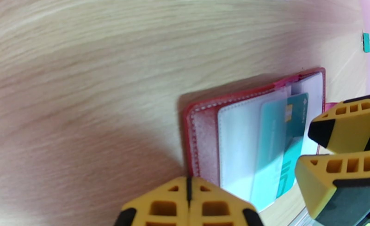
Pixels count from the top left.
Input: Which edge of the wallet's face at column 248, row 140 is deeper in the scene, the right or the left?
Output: the right edge
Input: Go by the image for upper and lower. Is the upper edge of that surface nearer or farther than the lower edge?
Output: nearer
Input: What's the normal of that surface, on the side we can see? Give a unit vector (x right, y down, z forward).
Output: x=0.38, y=0.21, z=-0.90
